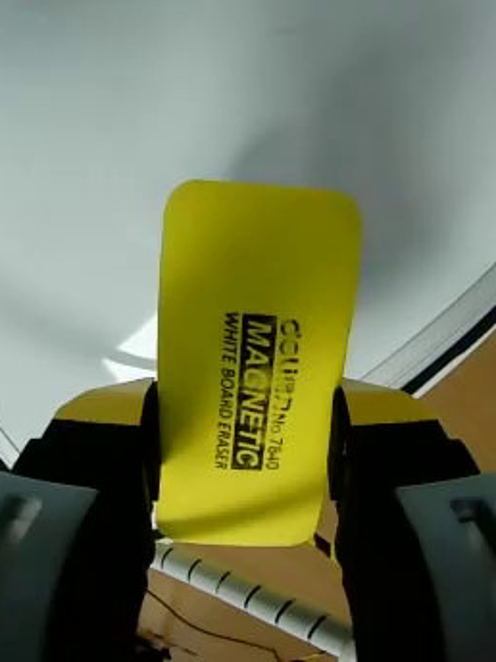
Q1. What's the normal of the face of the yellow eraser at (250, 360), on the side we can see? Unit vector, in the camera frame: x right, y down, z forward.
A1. x=0.04, y=0.24, z=-0.97

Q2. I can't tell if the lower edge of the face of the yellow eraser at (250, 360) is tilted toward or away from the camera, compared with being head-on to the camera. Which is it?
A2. Away

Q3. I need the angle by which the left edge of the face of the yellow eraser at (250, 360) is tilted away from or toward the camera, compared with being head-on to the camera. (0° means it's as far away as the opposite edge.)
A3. Toward by 3°

